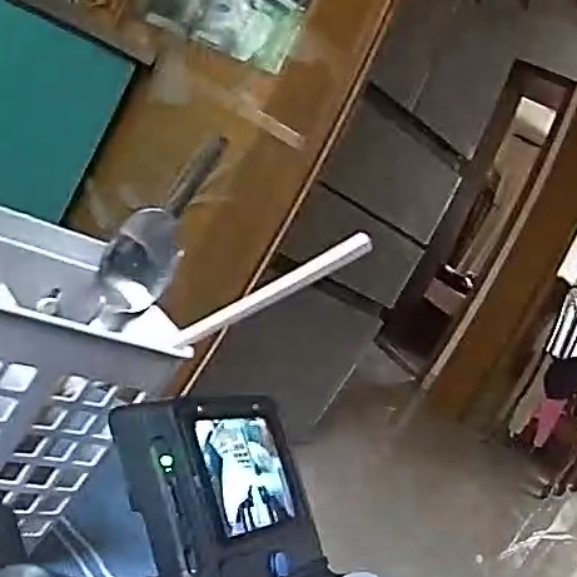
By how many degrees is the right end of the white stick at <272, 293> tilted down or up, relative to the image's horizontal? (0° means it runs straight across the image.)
28 deg up
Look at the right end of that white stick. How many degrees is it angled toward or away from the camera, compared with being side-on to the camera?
6 deg toward
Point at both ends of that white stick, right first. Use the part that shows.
<370, 238> and <171, 344>
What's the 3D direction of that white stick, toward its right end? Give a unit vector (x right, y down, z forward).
(0.89, -0.45, -0.08)
